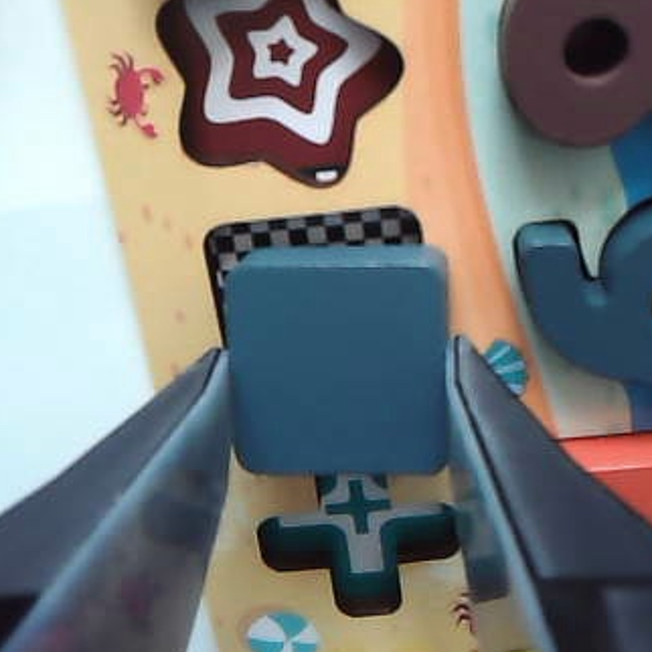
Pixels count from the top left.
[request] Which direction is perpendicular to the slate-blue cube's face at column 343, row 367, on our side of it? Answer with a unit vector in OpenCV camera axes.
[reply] [-0.13, 0.26, -0.96]
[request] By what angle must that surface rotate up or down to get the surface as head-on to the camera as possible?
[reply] turn it up by 17 degrees
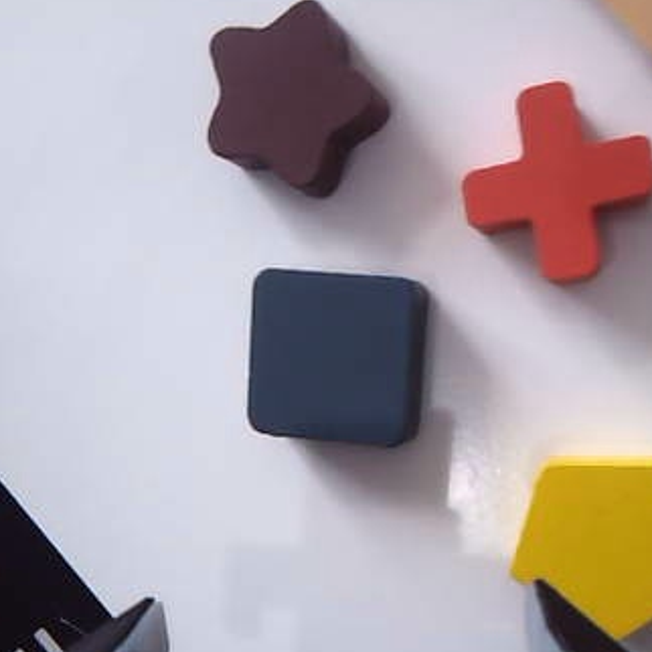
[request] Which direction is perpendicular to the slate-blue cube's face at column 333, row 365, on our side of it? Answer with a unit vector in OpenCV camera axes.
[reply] [-0.29, -0.02, -0.96]
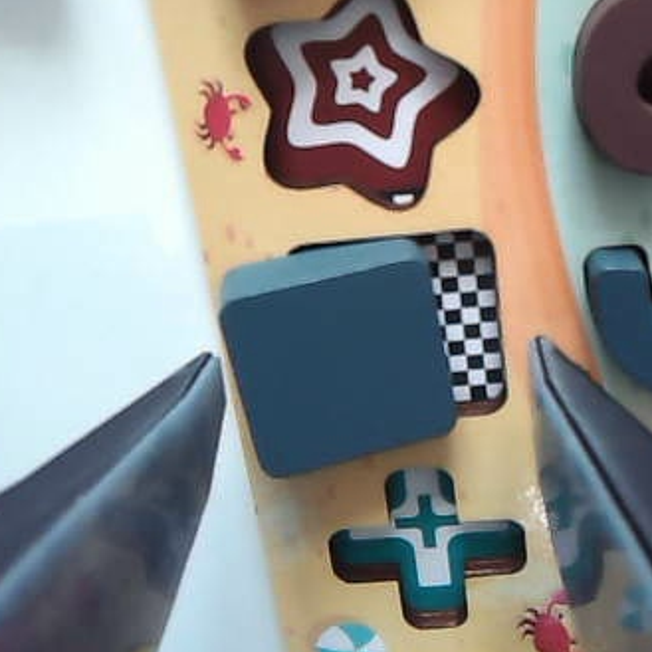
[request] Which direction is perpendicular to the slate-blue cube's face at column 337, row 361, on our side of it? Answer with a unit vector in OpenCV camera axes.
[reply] [0.01, 0.41, -0.91]
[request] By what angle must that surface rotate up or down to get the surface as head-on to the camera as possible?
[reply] turn it up by 26 degrees
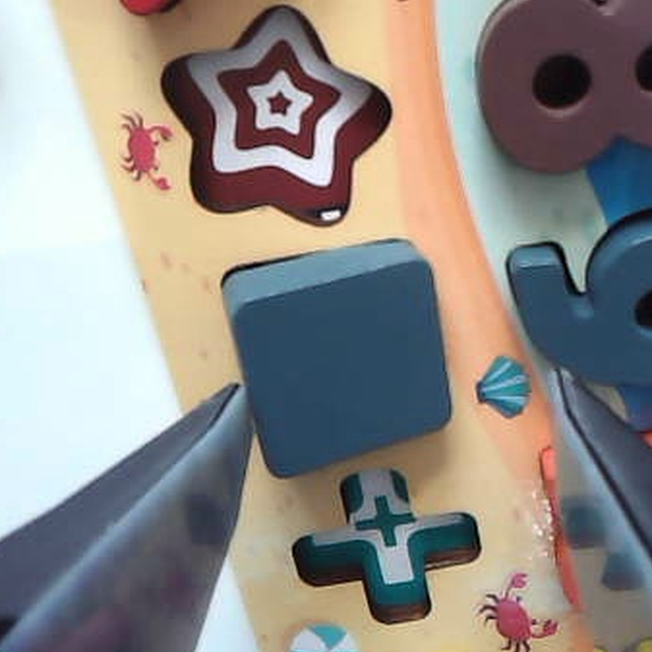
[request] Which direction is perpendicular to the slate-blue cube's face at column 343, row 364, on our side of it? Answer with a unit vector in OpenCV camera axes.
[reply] [0.10, 0.40, -0.91]
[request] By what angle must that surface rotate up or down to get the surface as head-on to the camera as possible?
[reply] turn it up by 26 degrees
